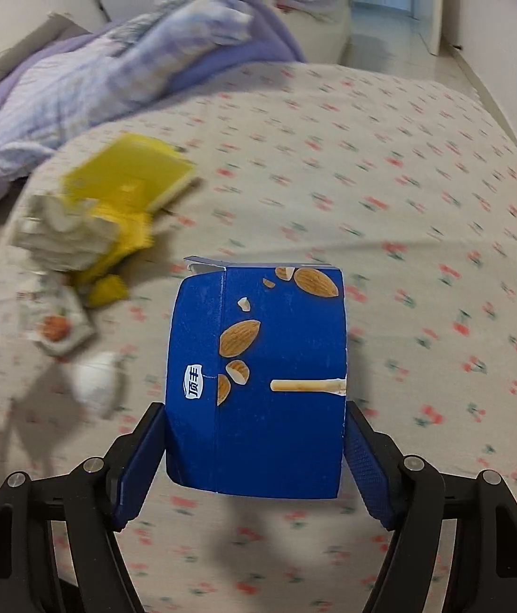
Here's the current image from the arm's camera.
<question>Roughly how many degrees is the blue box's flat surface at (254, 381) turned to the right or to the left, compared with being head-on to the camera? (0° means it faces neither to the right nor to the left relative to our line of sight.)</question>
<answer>8 degrees left.</answer>
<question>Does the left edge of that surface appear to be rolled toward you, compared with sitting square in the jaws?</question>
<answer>No.</answer>
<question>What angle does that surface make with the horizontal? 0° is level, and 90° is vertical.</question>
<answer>7 degrees.</answer>
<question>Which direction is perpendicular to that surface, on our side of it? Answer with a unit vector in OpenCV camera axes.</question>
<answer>x=-0.13, y=-0.27, z=-0.95</answer>
